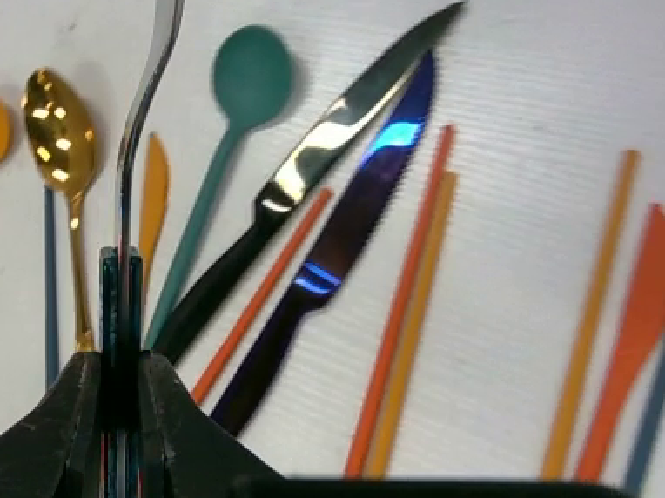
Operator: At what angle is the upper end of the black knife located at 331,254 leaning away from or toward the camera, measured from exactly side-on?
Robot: 3 degrees toward
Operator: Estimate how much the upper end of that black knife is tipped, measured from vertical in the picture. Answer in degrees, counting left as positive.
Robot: -32
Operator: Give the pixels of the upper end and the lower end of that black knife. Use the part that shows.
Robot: 448,62 and 223,428
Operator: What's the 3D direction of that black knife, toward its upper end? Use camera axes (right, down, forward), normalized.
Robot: x=0.51, y=-0.86, z=-0.04
